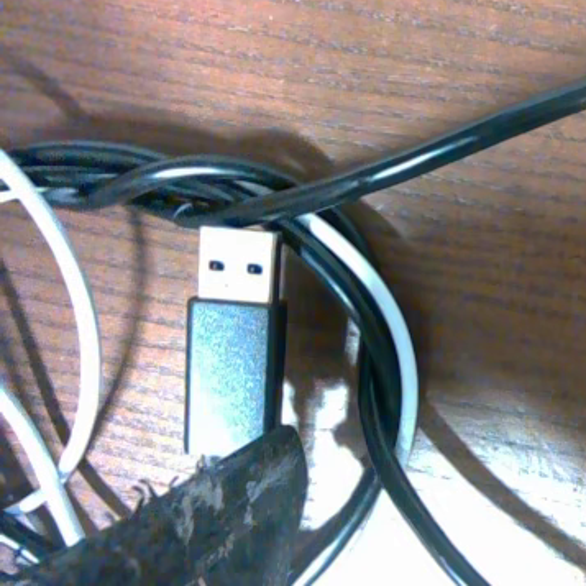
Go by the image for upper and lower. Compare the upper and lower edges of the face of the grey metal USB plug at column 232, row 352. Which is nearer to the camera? upper
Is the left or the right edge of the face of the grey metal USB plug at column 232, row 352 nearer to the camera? right
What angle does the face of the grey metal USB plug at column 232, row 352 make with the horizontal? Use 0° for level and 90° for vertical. 2 degrees
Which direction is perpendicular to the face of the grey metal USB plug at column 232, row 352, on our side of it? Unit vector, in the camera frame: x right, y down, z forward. (-0.40, 0.09, -0.91)
